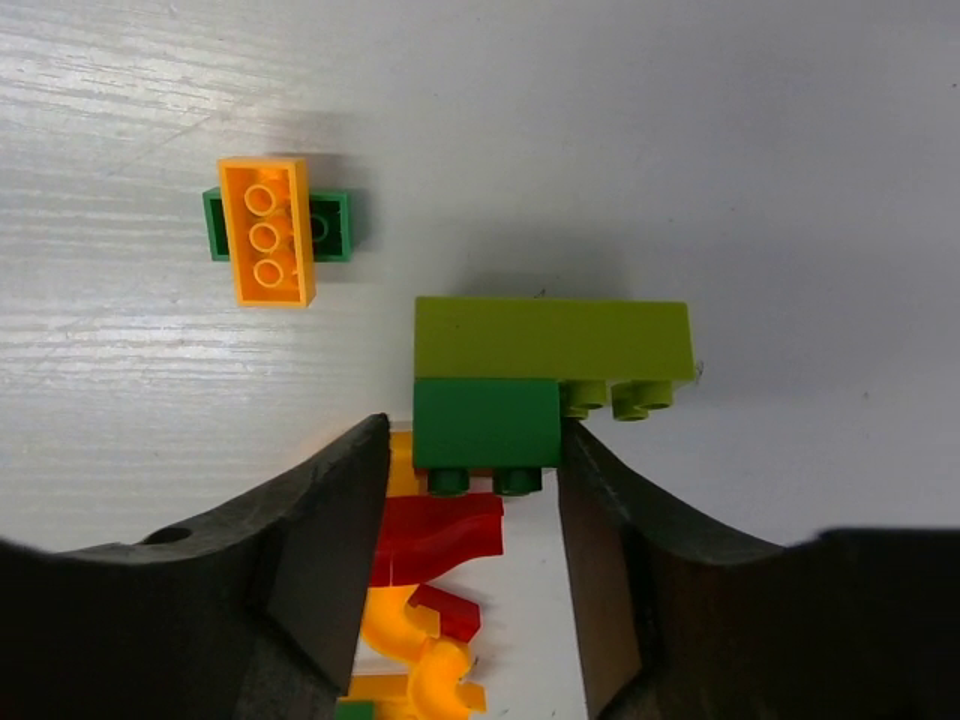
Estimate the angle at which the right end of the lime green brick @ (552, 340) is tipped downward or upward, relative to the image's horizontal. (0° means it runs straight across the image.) down by 1 degree
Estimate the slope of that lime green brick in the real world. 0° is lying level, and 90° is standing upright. 2 degrees
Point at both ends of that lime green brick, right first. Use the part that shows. (696, 342) and (414, 338)
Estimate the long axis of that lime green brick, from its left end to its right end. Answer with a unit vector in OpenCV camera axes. [1.00, 0.01, 0.05]
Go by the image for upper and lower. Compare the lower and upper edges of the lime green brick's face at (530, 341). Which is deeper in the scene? upper
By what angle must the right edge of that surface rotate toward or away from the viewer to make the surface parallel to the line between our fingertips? turn it toward the viewer by 4 degrees
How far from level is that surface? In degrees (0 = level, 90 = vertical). 36 degrees
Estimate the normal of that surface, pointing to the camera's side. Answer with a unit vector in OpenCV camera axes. [0.04, -0.21, -0.98]
